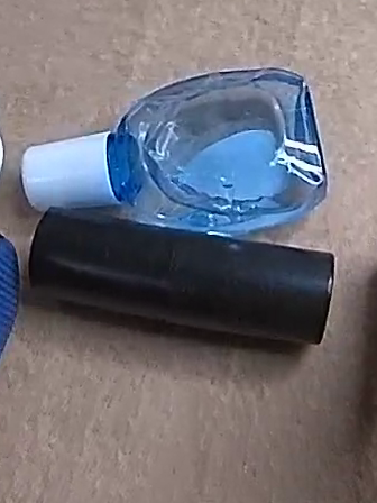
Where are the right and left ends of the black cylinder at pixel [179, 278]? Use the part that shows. [330, 302] and [30, 246]
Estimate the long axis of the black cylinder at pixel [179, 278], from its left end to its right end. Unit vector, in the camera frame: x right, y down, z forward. x=0.97, y=0.18, z=-0.14
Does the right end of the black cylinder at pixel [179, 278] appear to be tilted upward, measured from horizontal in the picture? no
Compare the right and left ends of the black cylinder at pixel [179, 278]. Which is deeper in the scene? the left end
